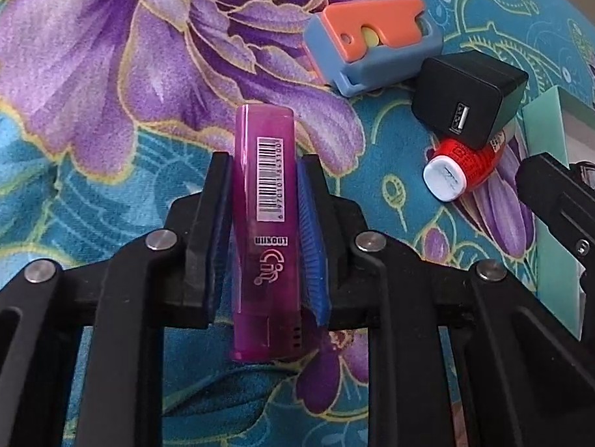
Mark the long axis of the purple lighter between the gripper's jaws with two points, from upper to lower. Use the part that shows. 261,103 and 271,363
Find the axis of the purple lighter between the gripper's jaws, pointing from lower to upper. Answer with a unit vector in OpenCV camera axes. [-0.06, -0.99, 0.12]
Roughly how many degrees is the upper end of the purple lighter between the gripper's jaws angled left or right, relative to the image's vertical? left by 2 degrees
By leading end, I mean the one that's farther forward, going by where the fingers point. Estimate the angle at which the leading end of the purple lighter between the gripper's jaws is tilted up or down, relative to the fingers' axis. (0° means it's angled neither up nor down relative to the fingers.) up by 44 degrees
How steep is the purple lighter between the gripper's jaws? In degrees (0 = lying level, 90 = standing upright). 2 degrees
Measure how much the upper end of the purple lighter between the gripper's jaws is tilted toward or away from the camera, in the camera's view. away from the camera by 6 degrees
